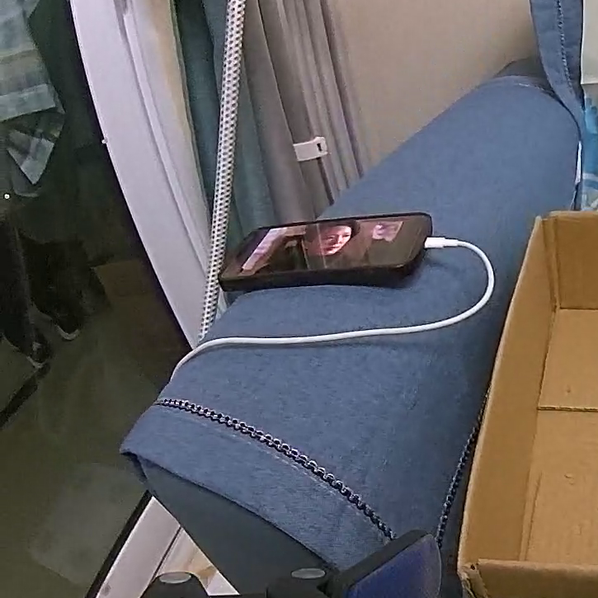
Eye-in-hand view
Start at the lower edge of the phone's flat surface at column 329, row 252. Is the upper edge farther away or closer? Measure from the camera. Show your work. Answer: Normal (right, down, forward): (-0.31, -0.79, -0.53)
Result: farther away
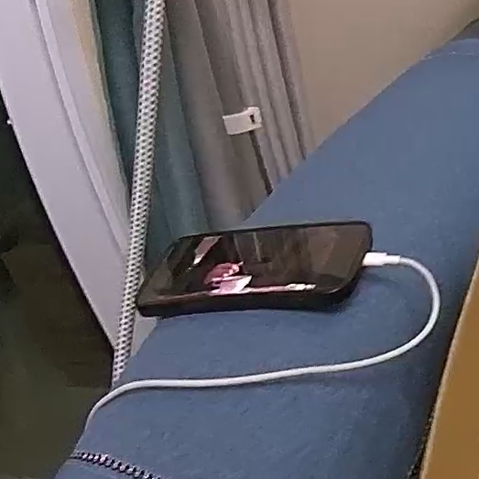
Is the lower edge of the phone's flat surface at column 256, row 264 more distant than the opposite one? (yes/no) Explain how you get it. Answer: Normal (right, down, forward): (-0.30, -0.80, -0.51)
Result: no
